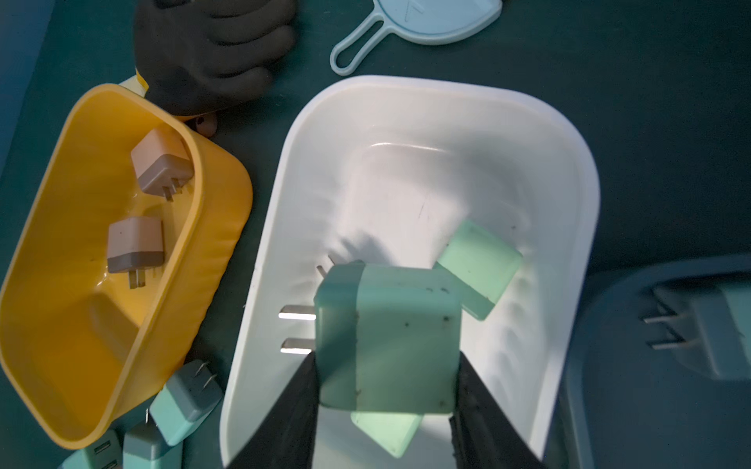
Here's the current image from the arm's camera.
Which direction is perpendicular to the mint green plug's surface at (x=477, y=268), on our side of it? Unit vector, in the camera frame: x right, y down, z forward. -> (-0.23, -0.06, -0.97)
